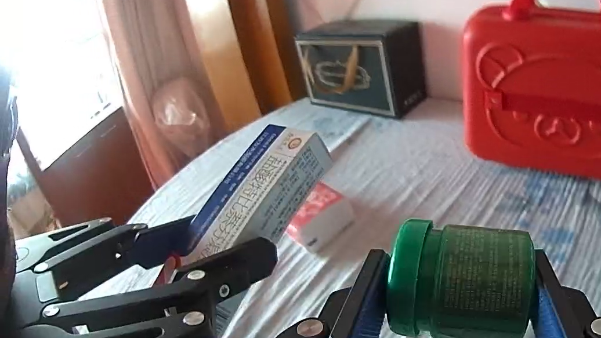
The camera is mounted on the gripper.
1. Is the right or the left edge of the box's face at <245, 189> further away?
the left edge
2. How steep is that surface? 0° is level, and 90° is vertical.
14°
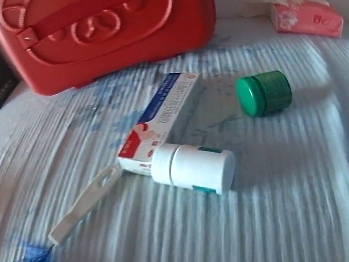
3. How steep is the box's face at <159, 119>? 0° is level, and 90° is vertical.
0°
